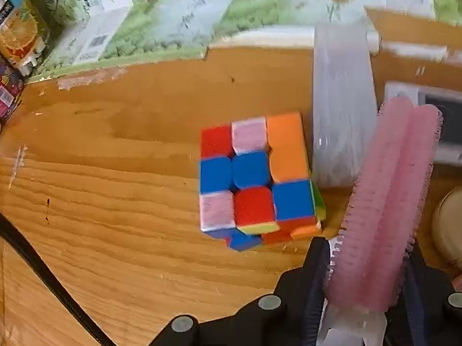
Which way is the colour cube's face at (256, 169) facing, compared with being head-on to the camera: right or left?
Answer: left
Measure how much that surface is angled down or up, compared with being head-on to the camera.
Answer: up by 22°
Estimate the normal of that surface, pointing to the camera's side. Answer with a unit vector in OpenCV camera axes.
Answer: x=-0.31, y=-0.36, z=-0.88
